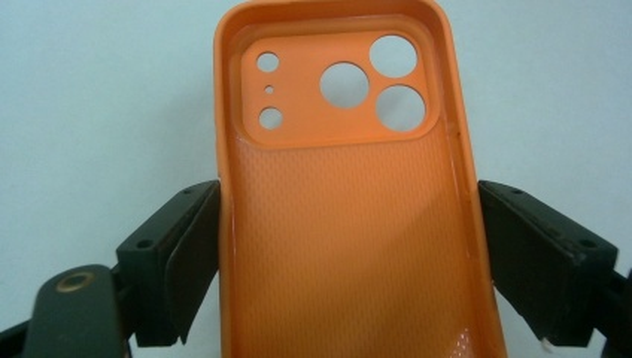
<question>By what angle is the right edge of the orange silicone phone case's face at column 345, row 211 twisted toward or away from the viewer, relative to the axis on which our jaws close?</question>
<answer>0 deg</answer>
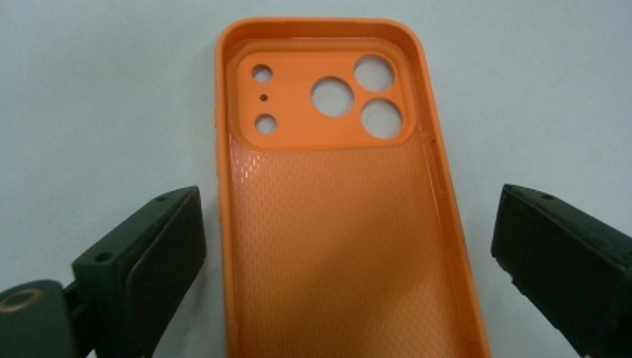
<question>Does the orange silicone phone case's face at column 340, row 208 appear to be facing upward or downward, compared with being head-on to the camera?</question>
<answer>up</answer>
